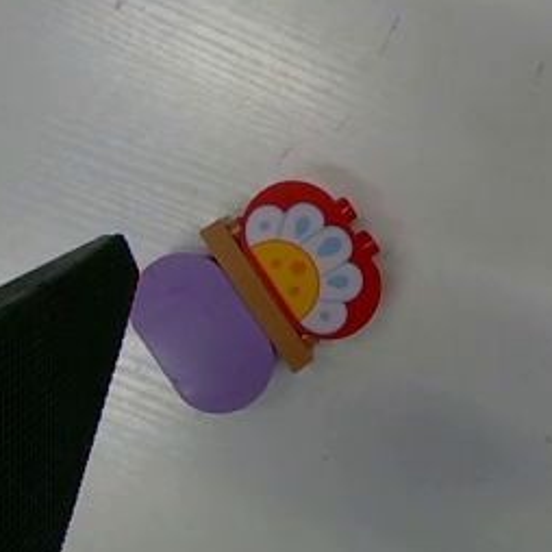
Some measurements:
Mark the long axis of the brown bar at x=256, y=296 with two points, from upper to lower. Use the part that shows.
x=208, y=225 and x=304, y=367
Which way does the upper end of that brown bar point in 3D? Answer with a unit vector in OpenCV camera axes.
[-0.56, -0.83, -0.07]
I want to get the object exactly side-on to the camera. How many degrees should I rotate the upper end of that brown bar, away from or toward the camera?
turn it 4 degrees away from the camera
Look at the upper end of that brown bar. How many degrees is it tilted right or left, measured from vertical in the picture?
34 degrees left
